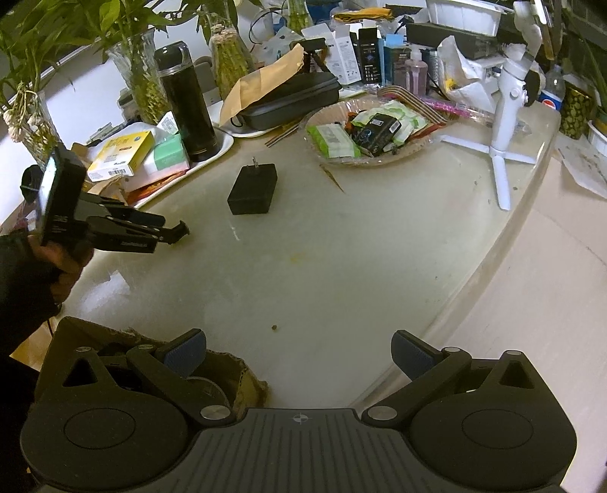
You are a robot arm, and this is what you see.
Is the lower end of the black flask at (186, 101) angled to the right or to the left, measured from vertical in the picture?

to the right

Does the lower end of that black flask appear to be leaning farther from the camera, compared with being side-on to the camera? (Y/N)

Y

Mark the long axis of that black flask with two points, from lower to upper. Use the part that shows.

(207, 159) and (168, 44)

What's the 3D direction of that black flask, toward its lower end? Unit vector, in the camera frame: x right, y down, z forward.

[0.12, 0.65, 0.75]

